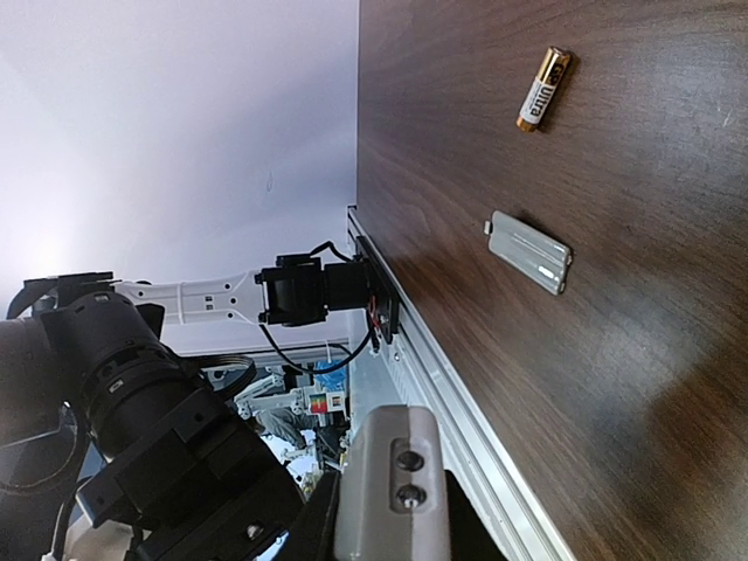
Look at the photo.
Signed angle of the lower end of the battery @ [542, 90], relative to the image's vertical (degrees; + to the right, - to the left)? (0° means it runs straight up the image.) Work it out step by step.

Ends: lower [522, 130]; upper [562, 49]
Result: -26

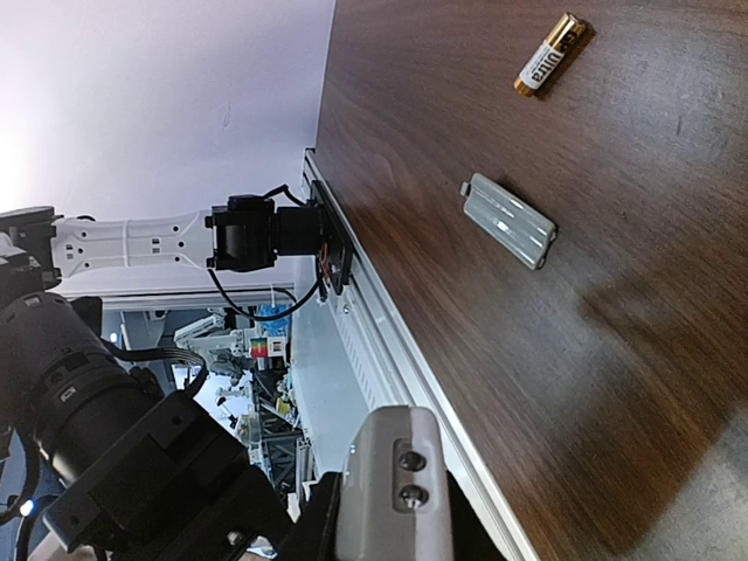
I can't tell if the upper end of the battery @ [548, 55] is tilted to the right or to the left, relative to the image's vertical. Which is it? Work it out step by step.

Ends: upper [577, 18]; lower [519, 93]
Result: Right.

